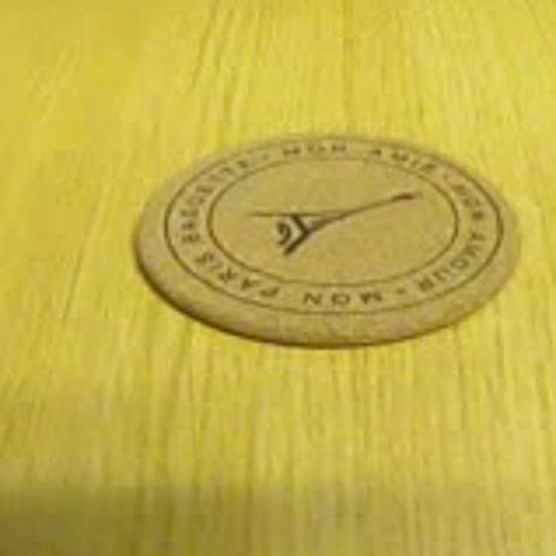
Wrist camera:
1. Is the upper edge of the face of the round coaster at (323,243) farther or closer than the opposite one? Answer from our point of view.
farther
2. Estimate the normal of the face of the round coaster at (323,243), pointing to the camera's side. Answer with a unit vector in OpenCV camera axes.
x=-0.02, y=-0.80, z=-0.61
